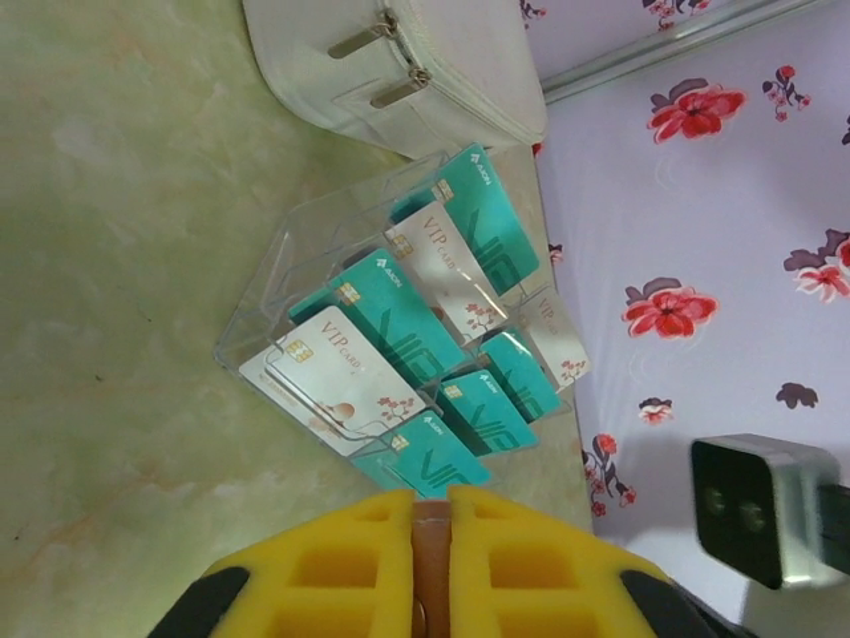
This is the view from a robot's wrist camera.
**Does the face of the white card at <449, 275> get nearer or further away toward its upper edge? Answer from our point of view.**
Nearer

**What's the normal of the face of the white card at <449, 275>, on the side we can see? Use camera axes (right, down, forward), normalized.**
[0.25, 0.57, -0.78]

